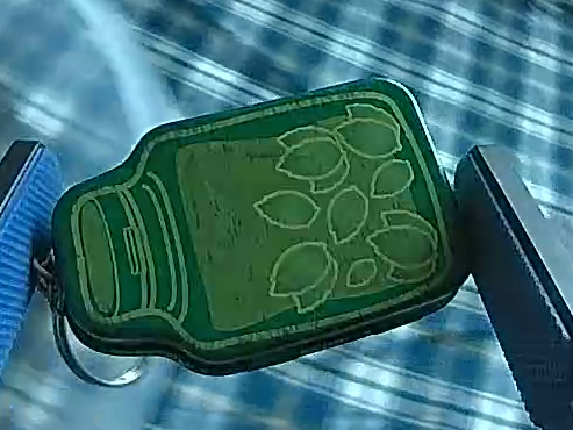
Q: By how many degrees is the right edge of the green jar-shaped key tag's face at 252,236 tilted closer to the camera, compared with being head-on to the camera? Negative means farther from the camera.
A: -2
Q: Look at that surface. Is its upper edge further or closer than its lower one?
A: further
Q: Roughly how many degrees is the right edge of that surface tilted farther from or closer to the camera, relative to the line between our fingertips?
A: 1 deg farther
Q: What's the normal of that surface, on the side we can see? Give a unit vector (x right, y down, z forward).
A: x=0.08, y=-0.28, z=-0.96
